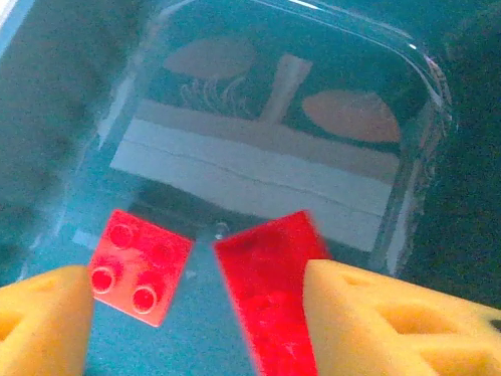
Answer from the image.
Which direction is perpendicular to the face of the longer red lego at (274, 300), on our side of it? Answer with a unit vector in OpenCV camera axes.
x=-0.02, y=-0.16, z=-0.99
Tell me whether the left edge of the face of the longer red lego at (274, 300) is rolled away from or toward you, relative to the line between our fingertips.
Away from me.
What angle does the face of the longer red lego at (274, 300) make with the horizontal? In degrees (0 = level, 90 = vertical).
5 degrees.
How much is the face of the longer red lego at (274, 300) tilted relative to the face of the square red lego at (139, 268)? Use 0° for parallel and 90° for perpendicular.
6 degrees.
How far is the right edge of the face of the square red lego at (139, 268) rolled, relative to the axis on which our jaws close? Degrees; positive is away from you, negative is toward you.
-3
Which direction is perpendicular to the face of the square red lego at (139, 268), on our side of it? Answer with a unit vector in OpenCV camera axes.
x=0.08, y=-0.13, z=-0.99
